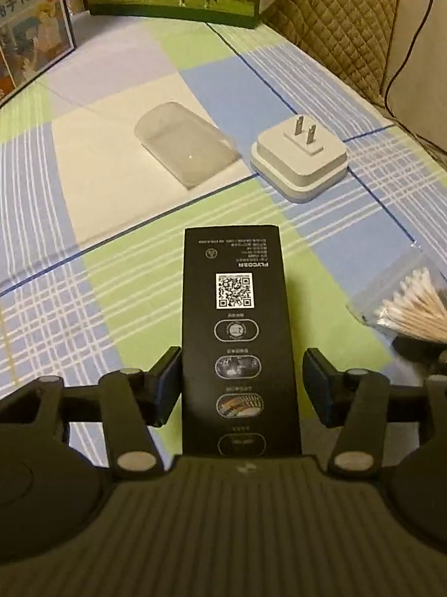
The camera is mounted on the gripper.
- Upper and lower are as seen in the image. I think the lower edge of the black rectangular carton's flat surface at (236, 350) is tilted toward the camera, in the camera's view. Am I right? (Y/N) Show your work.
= Normal (right, down, forward): [-0.03, -0.40, -0.91]
Result: Y
